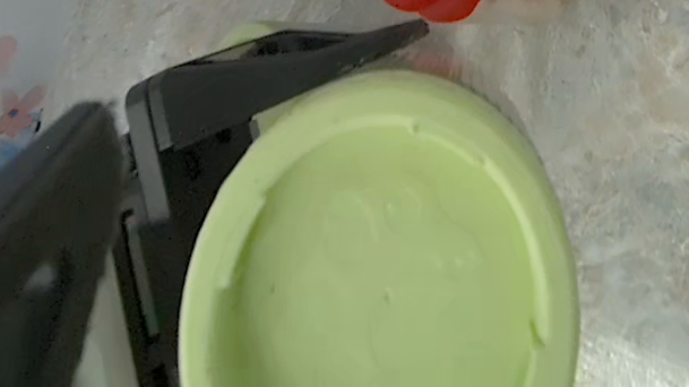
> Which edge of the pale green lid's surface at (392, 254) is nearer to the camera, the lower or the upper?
The upper edge
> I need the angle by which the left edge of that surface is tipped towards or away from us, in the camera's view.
Away from us by 15°
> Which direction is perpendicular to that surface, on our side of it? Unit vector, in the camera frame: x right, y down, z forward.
[-0.30, 0.26, -0.92]
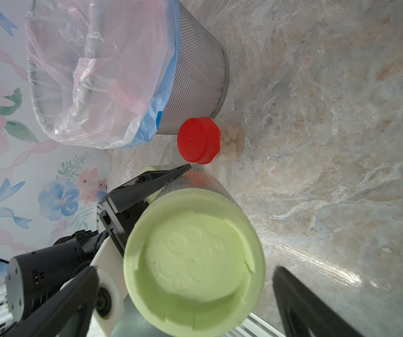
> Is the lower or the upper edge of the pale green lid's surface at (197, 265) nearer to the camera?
The upper edge
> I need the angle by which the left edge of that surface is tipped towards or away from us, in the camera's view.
Away from us by 2°
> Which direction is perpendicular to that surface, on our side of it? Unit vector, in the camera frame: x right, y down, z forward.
[0.00, 0.14, -0.99]
